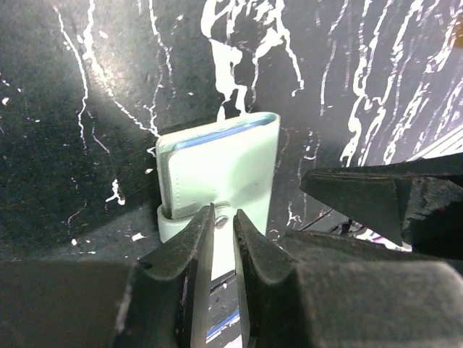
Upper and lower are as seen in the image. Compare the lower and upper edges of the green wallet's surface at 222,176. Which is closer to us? upper
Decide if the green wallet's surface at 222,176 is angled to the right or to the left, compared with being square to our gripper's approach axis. right
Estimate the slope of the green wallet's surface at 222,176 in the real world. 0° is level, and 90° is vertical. 2 deg
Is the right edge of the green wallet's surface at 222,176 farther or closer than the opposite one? farther
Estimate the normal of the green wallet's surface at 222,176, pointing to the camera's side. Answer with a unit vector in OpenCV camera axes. (0.60, 0.45, -0.66)
